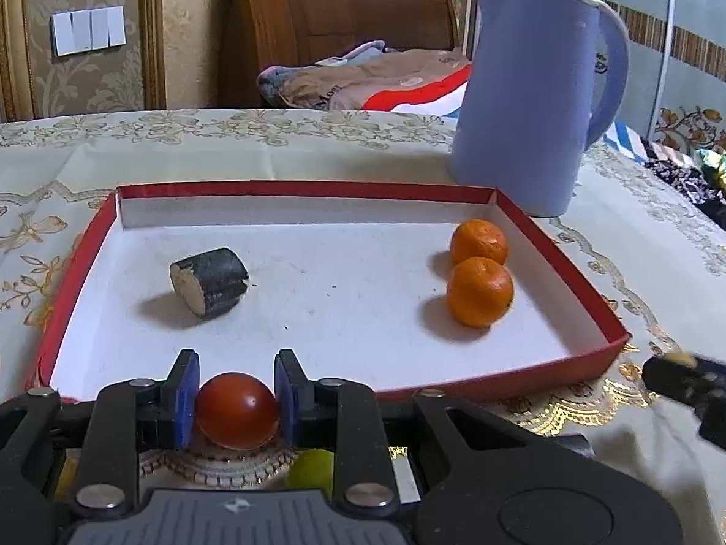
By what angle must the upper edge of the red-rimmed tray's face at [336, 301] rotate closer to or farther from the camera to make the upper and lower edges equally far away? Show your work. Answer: Normal (right, down, forward): x=0.17, y=-0.79, z=-0.59
Result: turn it closer to the camera by 49°
